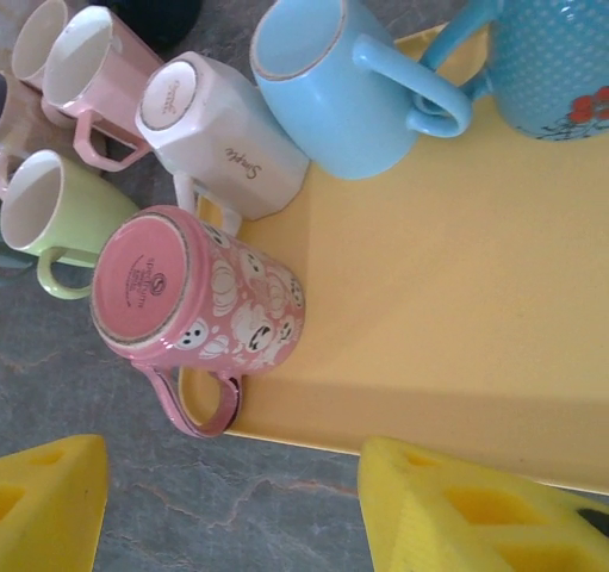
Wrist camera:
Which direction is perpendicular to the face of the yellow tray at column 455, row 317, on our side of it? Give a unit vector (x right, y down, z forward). x=-0.44, y=-0.22, z=-0.87
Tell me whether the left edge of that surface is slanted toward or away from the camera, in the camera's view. away
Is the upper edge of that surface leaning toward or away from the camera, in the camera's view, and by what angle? 10 deg away
